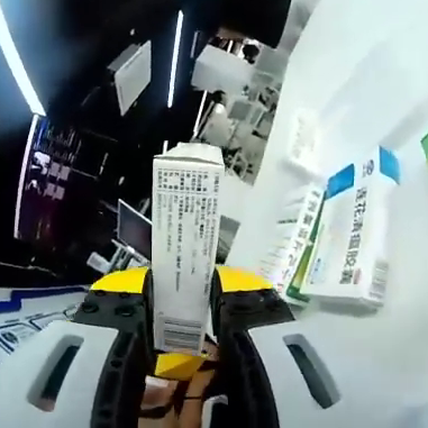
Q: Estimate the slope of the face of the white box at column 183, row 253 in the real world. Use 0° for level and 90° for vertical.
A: 88 degrees
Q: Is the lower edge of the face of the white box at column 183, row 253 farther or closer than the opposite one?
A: farther
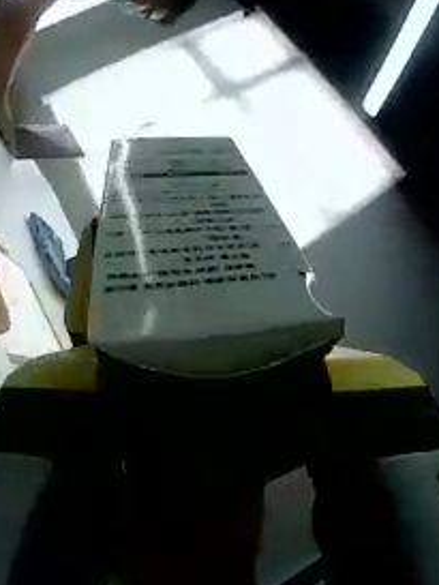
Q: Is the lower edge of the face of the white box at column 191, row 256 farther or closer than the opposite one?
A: closer
